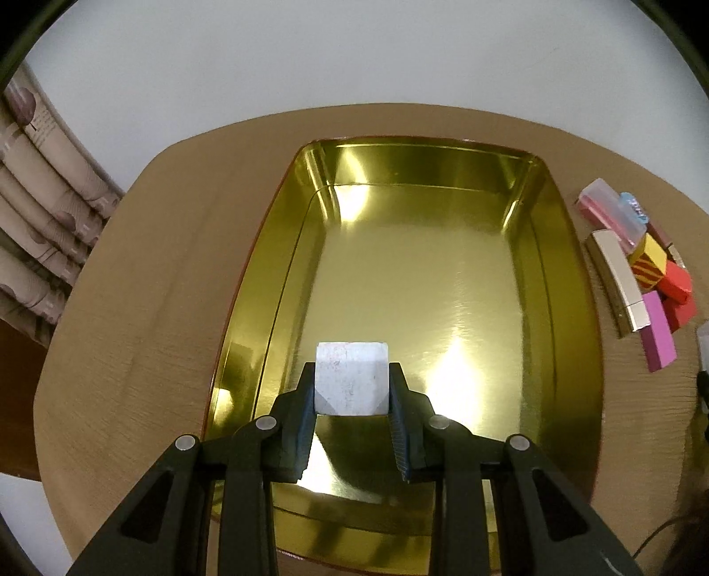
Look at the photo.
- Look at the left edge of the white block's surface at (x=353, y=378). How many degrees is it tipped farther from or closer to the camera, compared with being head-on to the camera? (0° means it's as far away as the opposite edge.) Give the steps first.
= Normal (right, down, forward): (-0.01, -0.44, -0.90)
Result: 1 degree farther.
